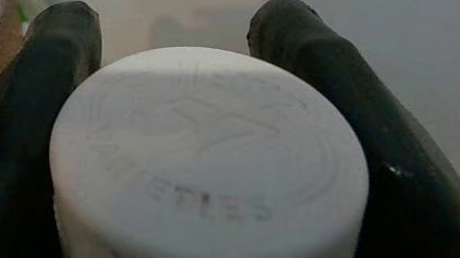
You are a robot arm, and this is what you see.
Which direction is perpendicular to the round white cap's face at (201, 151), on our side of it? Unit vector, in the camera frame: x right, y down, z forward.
x=0.14, y=-0.53, z=-0.84
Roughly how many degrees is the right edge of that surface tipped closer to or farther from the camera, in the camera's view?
Farther by 6°.
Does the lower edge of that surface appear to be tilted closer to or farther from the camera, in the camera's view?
Closer.
